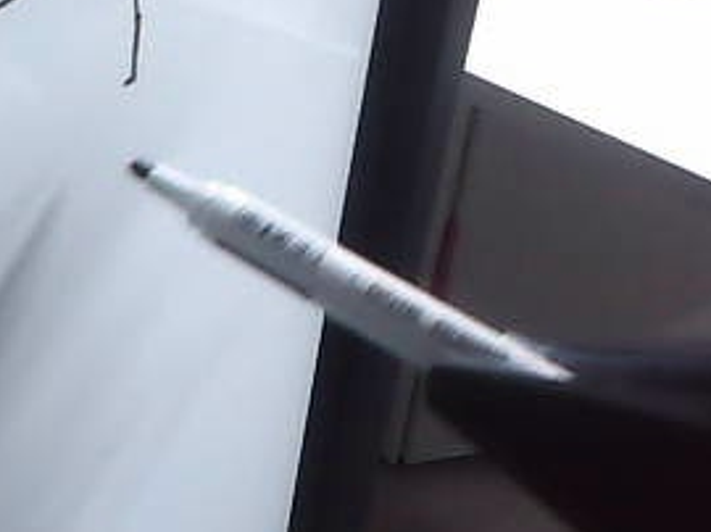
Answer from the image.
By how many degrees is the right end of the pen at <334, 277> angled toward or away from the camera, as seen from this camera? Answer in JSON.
{"direction": "toward", "degrees": 13}

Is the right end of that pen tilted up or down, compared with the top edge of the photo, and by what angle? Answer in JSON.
{"direction": "down", "degrees": 29}

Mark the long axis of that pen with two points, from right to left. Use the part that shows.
<555, 400> and <130, 163>

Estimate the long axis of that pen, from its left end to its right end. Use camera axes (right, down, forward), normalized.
[0.86, 0.47, -0.21]

